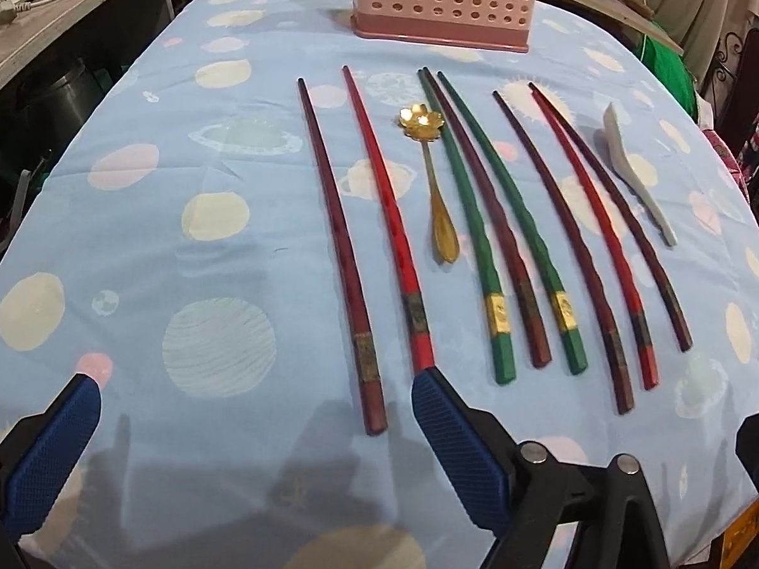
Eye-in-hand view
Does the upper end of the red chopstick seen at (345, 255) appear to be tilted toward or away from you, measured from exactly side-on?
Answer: away from me
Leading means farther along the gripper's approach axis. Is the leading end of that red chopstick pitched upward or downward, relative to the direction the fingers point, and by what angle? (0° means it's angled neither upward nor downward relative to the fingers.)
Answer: 39 degrees upward
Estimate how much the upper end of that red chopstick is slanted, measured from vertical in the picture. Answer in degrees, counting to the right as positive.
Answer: -12
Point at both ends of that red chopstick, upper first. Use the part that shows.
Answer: (299, 78) and (377, 434)
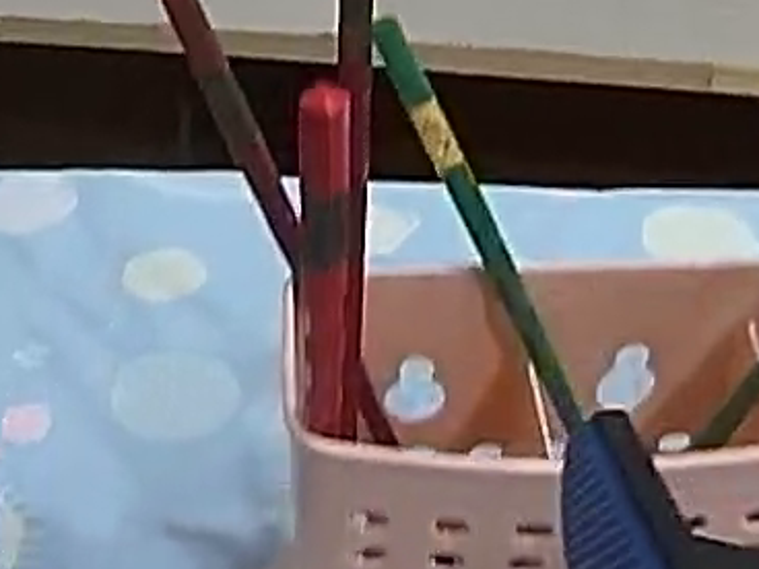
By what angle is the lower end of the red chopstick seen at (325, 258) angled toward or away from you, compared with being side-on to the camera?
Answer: 47 degrees away from me
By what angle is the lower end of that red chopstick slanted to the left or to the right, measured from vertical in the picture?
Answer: 1 degree to the right
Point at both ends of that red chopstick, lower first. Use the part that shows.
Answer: (328, 436) and (322, 79)
